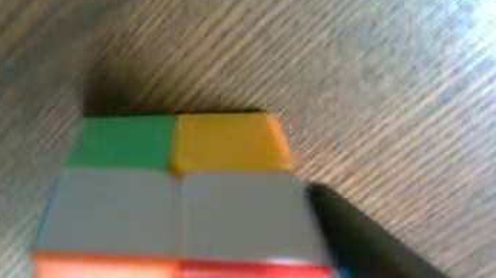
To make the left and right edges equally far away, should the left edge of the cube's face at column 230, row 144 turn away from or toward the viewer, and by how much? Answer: turn it away from the viewer by 2°
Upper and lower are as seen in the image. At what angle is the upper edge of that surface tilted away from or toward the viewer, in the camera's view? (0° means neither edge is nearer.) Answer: away from the viewer by 62°
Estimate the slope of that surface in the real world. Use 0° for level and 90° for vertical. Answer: 87°
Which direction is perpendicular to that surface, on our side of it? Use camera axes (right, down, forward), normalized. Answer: x=0.02, y=-0.89, z=-0.46
